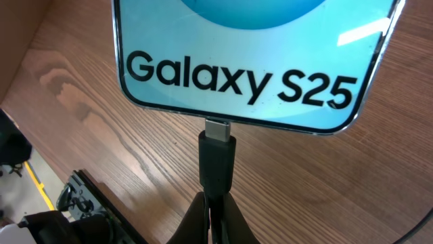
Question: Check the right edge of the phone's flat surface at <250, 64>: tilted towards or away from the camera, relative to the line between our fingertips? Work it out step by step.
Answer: Normal (right, down, forward): [-0.17, 0.34, -0.93]
Line between the fingertips: [1.00, 0.01, 0.00]
Result: towards the camera

